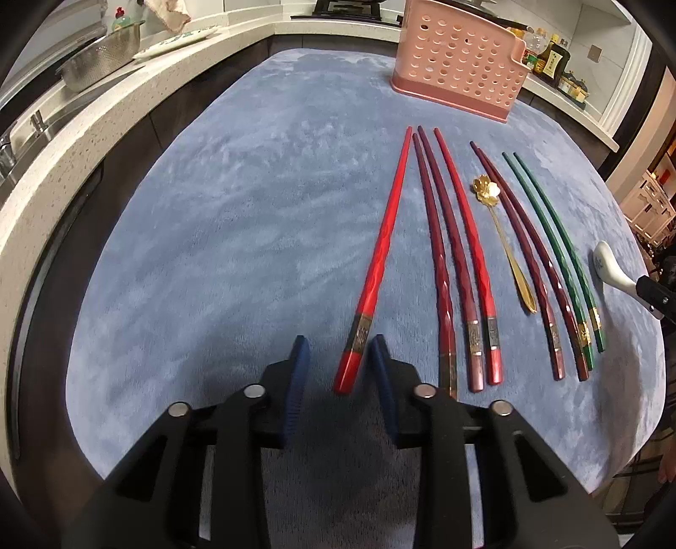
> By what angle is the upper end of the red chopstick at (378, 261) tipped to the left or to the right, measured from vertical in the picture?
Right by 15 degrees.
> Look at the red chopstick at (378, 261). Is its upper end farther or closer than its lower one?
Farther.
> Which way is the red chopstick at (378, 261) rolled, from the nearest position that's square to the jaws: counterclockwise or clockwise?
CW.
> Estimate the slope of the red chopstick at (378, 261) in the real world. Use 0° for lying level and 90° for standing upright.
0 degrees.
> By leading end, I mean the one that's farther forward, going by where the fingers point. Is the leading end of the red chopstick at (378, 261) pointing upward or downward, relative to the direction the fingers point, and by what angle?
Up by 45 degrees.
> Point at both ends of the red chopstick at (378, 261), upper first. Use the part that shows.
(410, 126) and (340, 394)
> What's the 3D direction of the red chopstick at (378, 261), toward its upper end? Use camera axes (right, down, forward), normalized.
x=0.29, y=-0.83, z=0.47
